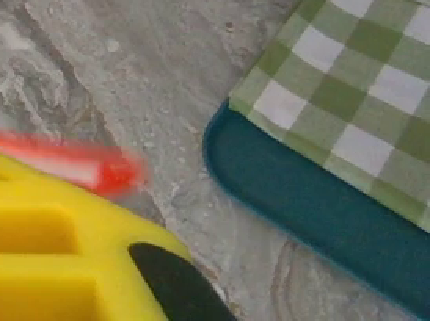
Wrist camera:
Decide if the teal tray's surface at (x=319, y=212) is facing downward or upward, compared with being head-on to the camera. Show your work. Normal (right, down, forward): (-0.01, -0.36, -0.93)
Result: up
